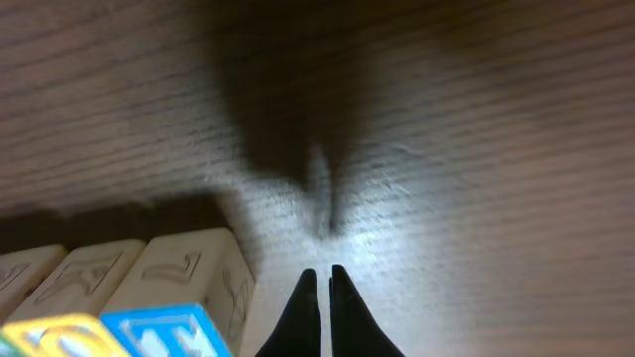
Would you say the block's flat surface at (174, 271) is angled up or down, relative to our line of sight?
up
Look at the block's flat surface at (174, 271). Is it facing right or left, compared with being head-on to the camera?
left
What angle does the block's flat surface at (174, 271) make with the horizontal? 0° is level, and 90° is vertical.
87°
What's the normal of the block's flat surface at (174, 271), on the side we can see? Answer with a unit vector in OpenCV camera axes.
(-0.20, -0.82, -0.54)
